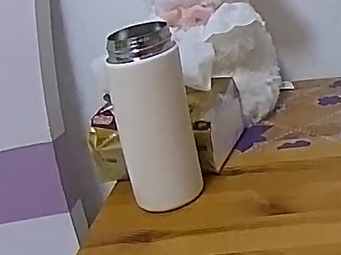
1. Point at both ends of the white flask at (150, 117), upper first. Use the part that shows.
(129, 25) and (176, 209)
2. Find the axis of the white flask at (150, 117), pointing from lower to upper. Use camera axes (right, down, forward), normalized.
x=-0.26, y=-0.90, z=-0.35
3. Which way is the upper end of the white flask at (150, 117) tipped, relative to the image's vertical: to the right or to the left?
To the left.
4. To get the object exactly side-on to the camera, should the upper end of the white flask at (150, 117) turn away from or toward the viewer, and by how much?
Turn it 20° away from the viewer.
